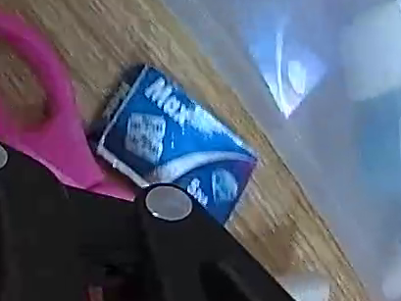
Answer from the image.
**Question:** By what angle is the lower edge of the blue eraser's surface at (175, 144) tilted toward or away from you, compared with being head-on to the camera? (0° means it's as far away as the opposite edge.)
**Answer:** Toward me by 6 degrees.

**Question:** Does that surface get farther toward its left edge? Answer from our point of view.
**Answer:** Nope.

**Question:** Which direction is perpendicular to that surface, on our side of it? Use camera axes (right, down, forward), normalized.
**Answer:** [0.57, -0.08, -0.82]

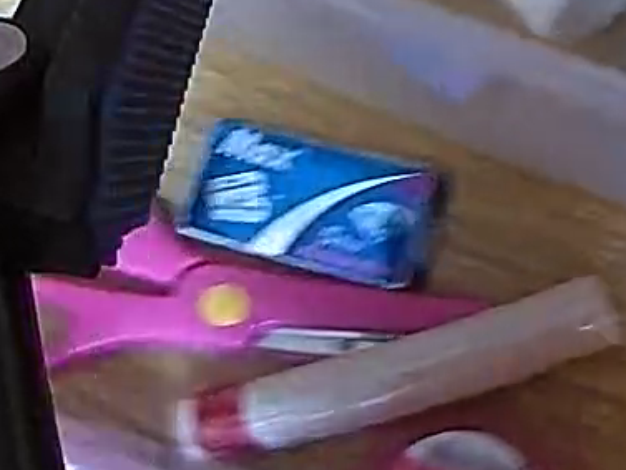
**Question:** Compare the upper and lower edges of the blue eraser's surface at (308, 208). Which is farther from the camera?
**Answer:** The upper edge.

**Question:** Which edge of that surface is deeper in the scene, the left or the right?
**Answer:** The left edge.

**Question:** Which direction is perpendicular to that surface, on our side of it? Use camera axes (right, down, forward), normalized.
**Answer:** [-0.20, -0.20, -0.96]

